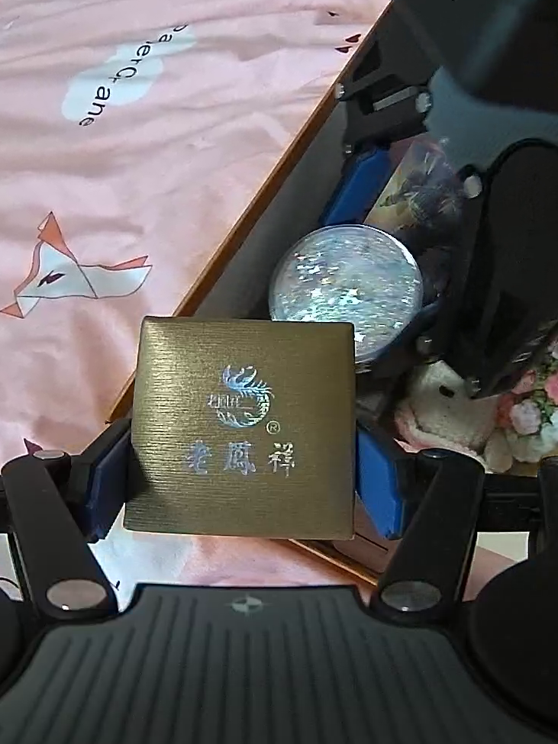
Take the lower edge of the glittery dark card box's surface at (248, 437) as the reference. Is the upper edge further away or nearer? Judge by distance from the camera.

Further away.

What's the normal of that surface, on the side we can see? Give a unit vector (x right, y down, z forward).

x=0.03, y=-0.27, z=-0.96

